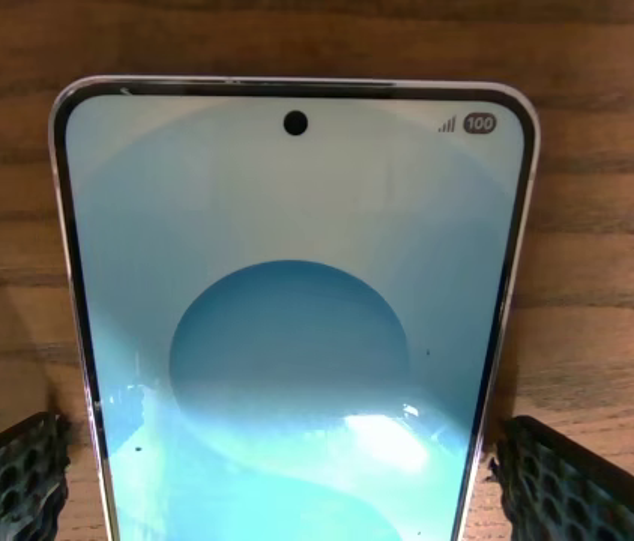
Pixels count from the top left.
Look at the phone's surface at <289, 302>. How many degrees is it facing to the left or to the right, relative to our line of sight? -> right by 3 degrees
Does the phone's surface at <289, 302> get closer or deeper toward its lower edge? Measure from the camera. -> deeper
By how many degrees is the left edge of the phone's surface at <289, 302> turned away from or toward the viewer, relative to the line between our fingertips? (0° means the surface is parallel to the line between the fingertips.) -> toward by 2 degrees
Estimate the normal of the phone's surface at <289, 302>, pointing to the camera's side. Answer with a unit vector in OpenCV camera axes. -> [0.10, 0.33, -0.94]
